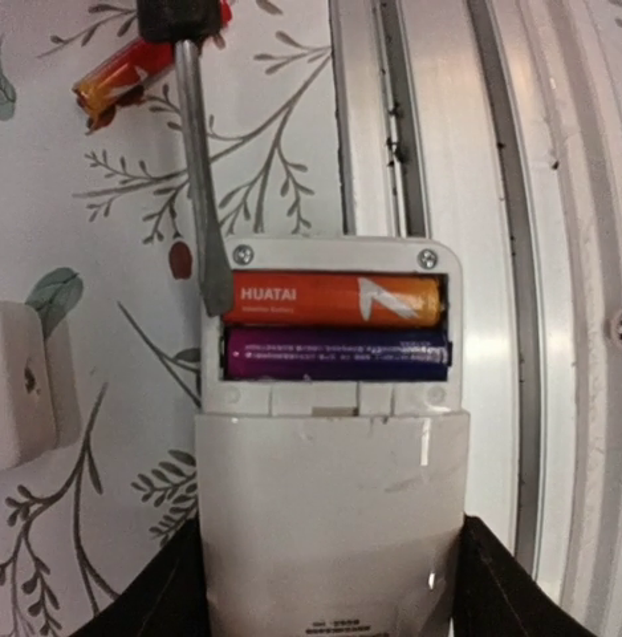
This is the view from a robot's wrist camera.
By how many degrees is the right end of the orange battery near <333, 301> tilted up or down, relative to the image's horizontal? Down by 1 degree
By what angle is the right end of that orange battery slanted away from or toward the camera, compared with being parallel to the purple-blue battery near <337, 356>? Away from the camera by 1 degree
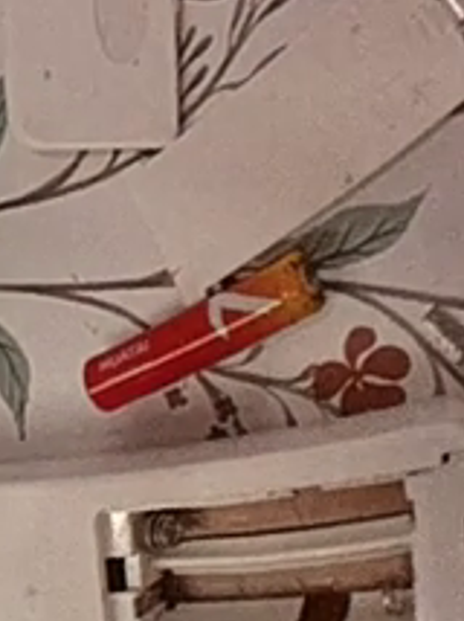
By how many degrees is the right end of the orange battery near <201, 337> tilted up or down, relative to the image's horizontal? Up by 27 degrees
